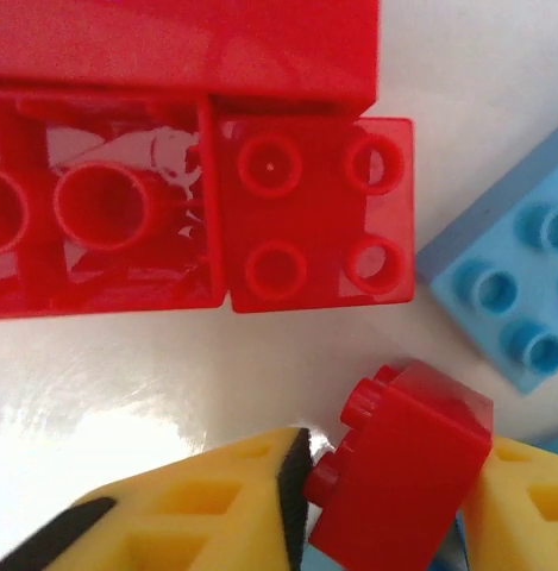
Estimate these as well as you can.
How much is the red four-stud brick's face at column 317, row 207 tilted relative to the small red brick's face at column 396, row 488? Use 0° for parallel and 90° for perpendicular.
23 deg.
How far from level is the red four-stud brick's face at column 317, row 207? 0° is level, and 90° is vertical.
3 deg.
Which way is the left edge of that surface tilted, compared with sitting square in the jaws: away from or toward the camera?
Toward.
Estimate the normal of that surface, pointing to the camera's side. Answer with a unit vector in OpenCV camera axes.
(0.05, 0.19, -0.98)
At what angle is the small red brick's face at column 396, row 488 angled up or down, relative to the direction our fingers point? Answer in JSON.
{"direction": "up", "degrees": 22}
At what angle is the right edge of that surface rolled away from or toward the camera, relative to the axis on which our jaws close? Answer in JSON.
{"direction": "toward", "degrees": 7}
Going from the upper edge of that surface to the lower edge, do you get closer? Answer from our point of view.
No.
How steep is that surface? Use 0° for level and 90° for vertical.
21 deg.
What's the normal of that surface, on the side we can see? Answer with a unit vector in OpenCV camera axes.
(-0.33, 0.09, -0.94)
